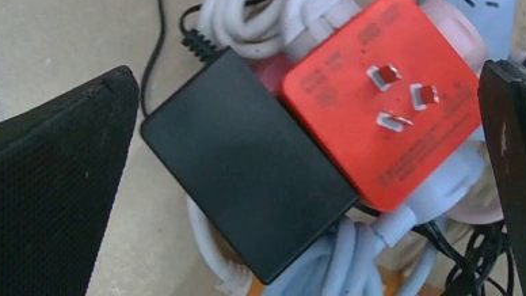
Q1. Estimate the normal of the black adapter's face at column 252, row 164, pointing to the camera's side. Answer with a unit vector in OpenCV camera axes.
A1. (-0.11, 0.11, -0.99)

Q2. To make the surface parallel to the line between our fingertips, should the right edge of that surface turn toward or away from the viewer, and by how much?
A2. Turn it toward the viewer by 1 deg.

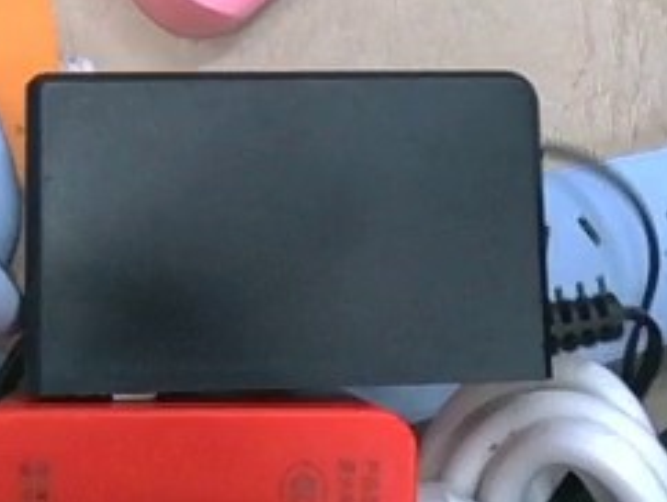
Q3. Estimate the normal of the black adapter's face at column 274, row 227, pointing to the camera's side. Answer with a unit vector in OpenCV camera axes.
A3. (0.18, -0.20, -0.96)

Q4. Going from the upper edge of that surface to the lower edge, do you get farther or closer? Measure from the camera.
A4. Closer.

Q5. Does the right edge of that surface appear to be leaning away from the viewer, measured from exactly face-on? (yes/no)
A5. Yes.

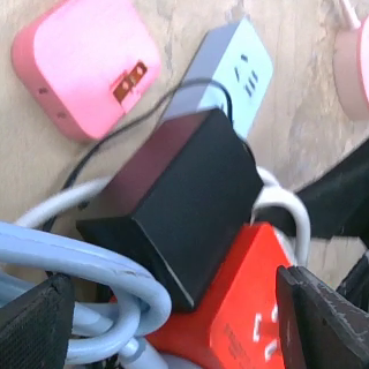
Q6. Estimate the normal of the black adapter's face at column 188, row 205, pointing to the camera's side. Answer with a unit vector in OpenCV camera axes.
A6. (0.71, -0.22, -0.66)

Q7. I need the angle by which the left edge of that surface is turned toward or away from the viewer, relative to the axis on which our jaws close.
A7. Toward the viewer by 47 deg.

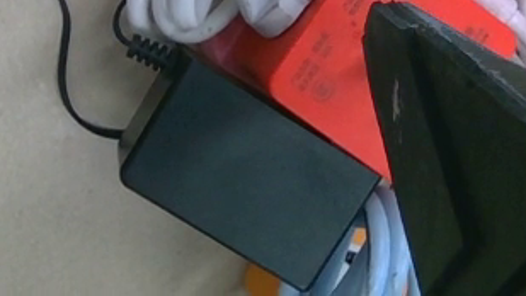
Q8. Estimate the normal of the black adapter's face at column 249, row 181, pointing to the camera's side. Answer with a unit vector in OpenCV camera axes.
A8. (0.18, 0.33, -0.93)

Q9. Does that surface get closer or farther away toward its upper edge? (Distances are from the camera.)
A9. Closer.

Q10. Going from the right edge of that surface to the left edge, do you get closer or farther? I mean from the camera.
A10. Closer.

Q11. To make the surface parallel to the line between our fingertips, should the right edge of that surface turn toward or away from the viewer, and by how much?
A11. Turn it toward the viewer by 4 deg.

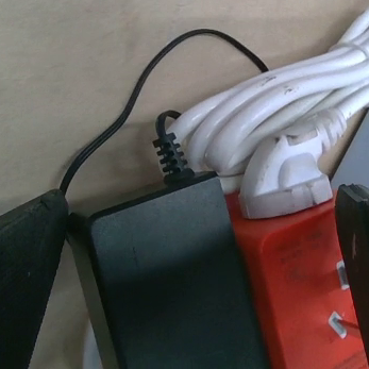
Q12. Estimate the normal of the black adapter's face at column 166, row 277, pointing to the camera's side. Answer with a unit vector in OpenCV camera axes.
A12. (0.34, 0.00, -0.94)

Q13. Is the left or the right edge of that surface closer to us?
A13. The left edge.

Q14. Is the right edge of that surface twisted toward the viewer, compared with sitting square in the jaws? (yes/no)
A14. No.

